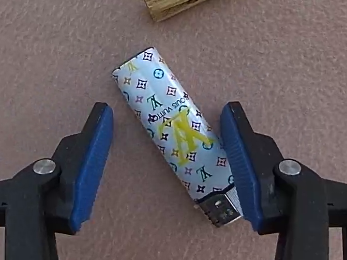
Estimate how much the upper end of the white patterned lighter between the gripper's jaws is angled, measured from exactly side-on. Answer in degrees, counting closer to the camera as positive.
2
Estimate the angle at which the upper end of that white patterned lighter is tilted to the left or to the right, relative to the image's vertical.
left by 32 degrees
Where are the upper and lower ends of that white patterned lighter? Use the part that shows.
(134, 56) and (235, 219)
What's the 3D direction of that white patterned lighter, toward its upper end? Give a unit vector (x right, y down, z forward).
(-0.52, -0.86, 0.01)
